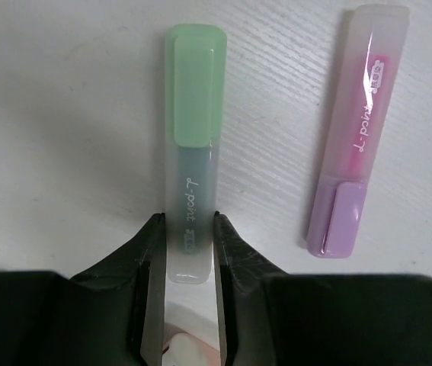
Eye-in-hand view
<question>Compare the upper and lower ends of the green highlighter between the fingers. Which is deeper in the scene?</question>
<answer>lower</answer>
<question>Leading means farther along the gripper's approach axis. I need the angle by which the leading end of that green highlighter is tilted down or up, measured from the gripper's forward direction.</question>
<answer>up by 64 deg</answer>
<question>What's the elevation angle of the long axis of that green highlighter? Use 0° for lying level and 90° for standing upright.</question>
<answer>5 deg</answer>
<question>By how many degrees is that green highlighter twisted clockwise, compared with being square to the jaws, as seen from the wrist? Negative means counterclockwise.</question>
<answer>4</answer>
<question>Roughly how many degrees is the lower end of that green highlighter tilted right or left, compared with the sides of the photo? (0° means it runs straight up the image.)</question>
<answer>left by 2 deg</answer>
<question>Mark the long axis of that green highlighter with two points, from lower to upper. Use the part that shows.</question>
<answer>189,282 and 199,24</answer>
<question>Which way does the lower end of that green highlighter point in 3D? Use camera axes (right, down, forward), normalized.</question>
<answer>(-0.07, 0.91, 0.40)</answer>
